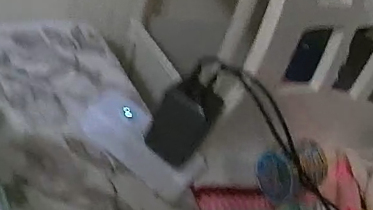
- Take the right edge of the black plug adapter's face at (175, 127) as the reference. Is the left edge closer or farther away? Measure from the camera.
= Farther away.
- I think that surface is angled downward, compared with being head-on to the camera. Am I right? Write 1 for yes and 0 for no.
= 1
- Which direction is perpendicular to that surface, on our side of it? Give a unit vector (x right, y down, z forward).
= x=-0.42, y=0.41, z=-0.81
